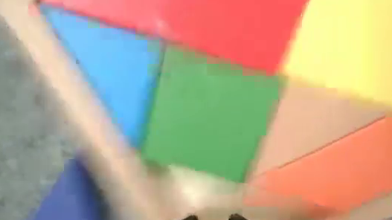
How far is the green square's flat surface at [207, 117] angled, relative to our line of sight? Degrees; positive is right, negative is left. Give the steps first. Normal (right, down, forward): [-0.08, 0.31, -0.95]
Result: -3
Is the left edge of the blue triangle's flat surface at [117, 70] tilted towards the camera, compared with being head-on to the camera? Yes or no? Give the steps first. Normal (right, down, forward): [-0.10, 0.29, -0.95]
Result: No
